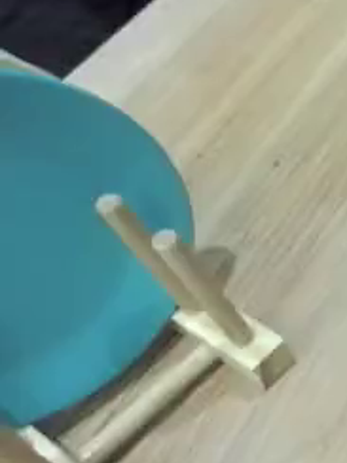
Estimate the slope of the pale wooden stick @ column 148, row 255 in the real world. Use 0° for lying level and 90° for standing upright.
86°
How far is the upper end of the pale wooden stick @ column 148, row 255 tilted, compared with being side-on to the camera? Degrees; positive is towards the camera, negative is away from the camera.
38
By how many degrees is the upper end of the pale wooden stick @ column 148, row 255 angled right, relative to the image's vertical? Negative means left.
-39
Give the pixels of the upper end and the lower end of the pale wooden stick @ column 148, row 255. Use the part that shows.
column 101, row 197 and column 193, row 310
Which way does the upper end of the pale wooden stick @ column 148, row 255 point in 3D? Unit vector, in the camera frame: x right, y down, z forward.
(-0.42, -0.68, -0.60)
